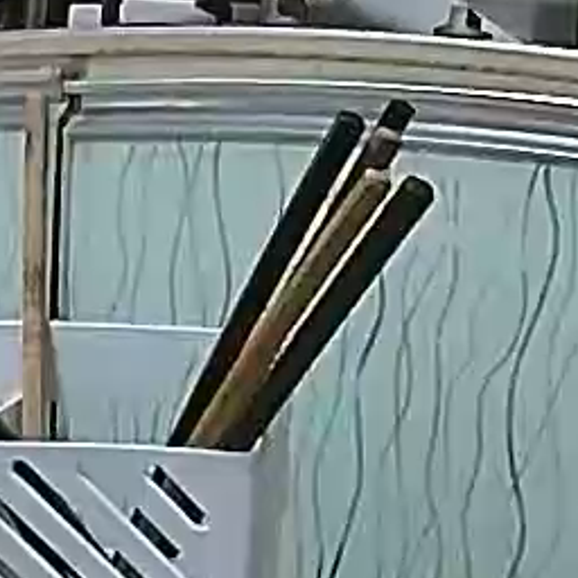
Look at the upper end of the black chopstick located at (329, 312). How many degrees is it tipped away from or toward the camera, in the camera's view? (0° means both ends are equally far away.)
toward by 34 degrees
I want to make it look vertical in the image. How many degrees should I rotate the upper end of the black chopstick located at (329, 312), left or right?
turn it left by 35 degrees
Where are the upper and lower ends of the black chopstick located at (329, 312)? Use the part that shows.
(424, 179) and (236, 448)
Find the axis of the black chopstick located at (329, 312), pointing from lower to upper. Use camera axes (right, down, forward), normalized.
[0.44, -0.71, -0.55]
